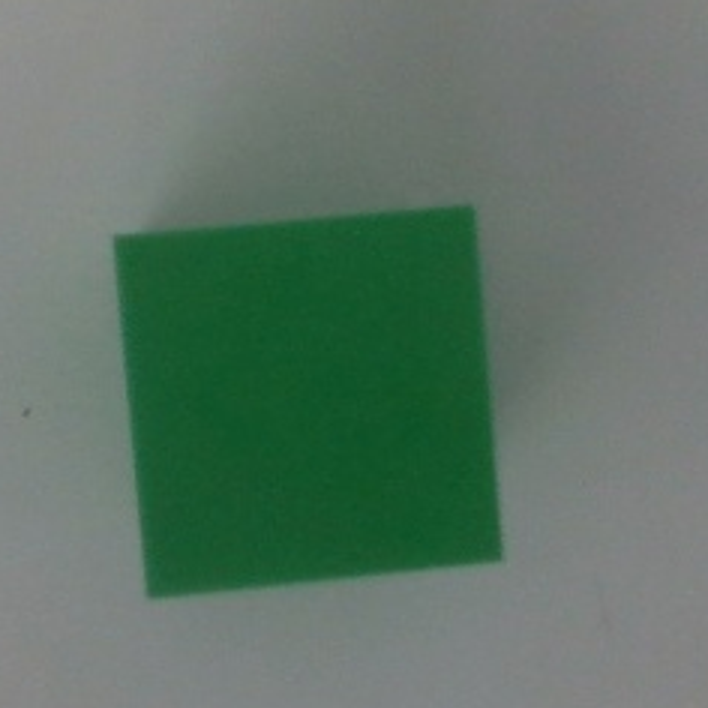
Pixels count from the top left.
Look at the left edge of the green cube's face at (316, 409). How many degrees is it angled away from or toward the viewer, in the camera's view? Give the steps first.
Normal (right, down, forward): (0.11, 0.02, -0.99)
Result: 5 degrees toward the viewer
